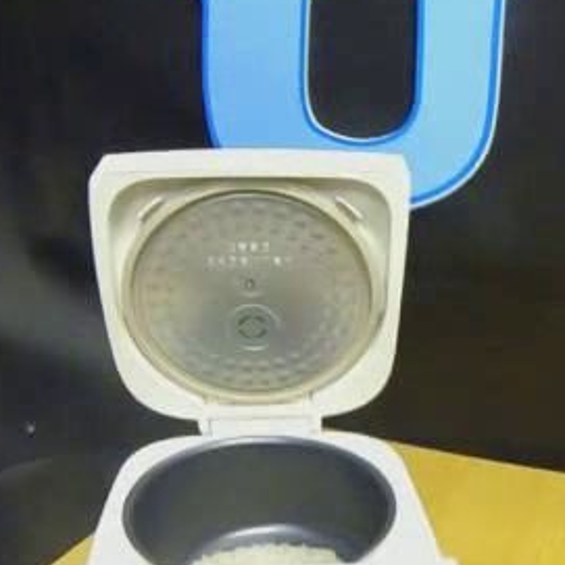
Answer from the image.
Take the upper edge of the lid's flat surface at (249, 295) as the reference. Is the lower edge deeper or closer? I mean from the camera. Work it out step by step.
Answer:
Normal (right, down, forward): x=0.00, y=0.41, z=-0.91
Result: deeper
